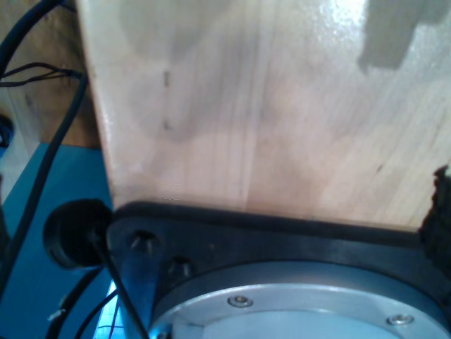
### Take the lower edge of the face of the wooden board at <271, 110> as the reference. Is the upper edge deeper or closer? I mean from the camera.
Closer

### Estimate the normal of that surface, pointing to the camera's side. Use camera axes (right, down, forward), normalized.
(-0.08, 0.68, -0.73)

